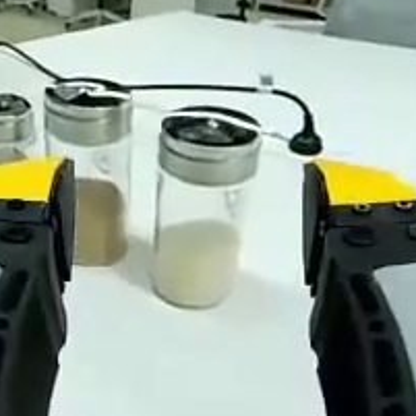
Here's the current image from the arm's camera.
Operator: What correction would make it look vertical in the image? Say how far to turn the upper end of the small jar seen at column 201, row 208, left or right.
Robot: Turn it 6° left.
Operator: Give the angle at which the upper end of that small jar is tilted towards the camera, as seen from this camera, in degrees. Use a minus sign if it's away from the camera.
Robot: 38
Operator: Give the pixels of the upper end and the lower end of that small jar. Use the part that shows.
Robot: column 211, row 107 and column 190, row 306
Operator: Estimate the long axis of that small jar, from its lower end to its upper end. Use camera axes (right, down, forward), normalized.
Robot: x=0.08, y=-0.80, z=-0.59
